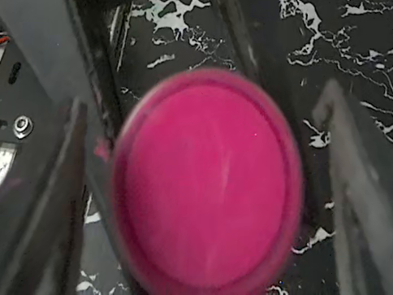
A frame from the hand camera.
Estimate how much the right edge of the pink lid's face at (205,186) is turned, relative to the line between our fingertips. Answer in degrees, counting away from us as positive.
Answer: -3
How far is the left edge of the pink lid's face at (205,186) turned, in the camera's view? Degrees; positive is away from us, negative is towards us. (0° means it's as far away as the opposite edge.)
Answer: 3
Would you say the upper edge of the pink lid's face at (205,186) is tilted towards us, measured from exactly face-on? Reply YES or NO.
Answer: YES
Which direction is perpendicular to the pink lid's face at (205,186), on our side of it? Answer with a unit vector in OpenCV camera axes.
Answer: [-0.07, 0.10, -0.99]
